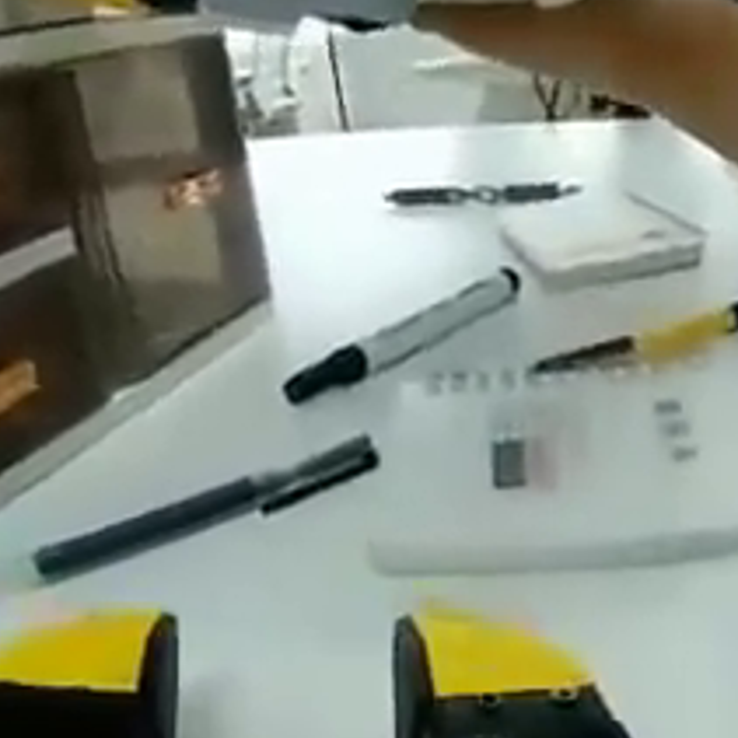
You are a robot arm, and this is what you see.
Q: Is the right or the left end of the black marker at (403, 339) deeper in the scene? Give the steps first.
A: Ends: right (520, 280); left (284, 395)
Axis, left to right (right, down, forward): (0.74, -0.36, 0.56)
Result: The right end
